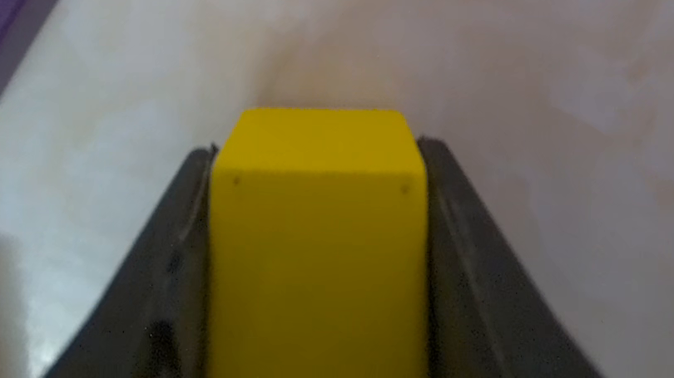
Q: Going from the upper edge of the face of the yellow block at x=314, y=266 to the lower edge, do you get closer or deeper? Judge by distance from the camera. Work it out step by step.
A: Normal (right, down, forward): (0.04, 0.33, -0.94)
Result: deeper
